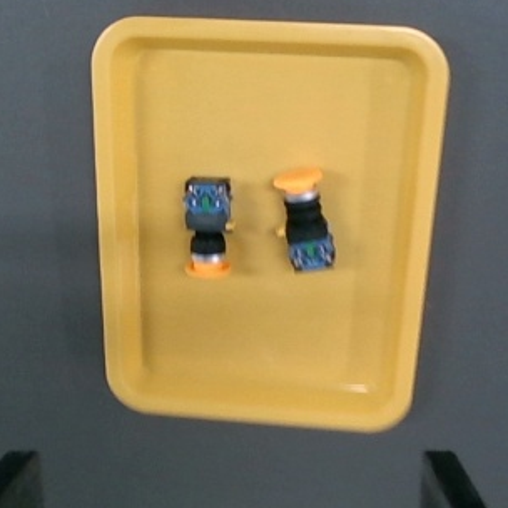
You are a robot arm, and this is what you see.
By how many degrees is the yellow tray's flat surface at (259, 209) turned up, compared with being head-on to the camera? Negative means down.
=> -15
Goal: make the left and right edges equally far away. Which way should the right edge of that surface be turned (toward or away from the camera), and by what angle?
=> turn it away from the camera by 6°
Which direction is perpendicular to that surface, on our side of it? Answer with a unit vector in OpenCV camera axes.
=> [-0.11, 0.32, -0.94]
